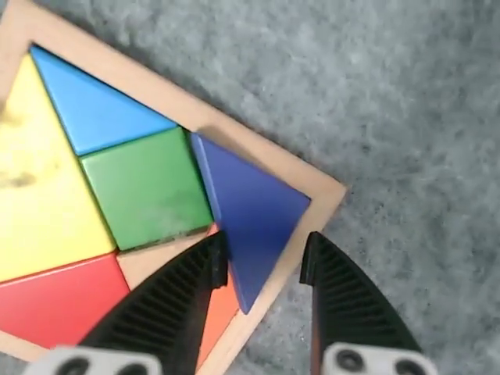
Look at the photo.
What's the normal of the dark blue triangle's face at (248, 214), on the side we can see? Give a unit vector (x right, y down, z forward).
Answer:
(0.10, 0.26, -0.96)
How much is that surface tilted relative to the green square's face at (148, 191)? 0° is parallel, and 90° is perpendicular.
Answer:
2 deg
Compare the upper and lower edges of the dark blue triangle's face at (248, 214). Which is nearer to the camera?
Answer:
Upper
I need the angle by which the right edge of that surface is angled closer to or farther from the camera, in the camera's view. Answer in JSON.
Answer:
{"direction": "farther", "degrees": 6}
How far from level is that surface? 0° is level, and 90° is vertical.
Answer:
1 deg
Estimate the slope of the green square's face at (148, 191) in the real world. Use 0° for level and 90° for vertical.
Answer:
3 deg
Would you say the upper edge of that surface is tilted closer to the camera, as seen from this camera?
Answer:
Yes
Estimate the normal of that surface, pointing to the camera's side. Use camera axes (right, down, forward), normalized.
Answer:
(0.07, 0.25, -0.97)
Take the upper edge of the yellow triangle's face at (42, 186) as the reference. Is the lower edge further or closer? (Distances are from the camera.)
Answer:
Further
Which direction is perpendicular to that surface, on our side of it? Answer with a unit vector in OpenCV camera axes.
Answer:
(0.04, 0.27, -0.96)
